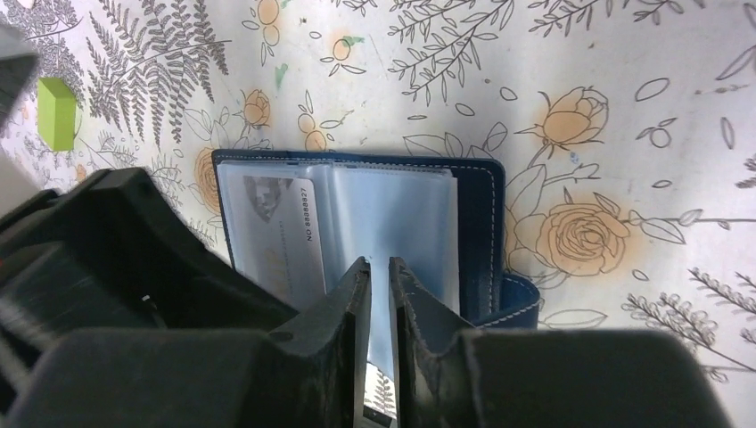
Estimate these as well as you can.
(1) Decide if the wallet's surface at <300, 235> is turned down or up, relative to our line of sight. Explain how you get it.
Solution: Normal (right, down, forward): [-0.50, 0.27, -0.82]
Result: down
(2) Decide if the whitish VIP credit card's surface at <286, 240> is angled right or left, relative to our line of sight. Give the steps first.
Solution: Normal (right, down, forward): [-0.51, 0.28, -0.81]
Result: left
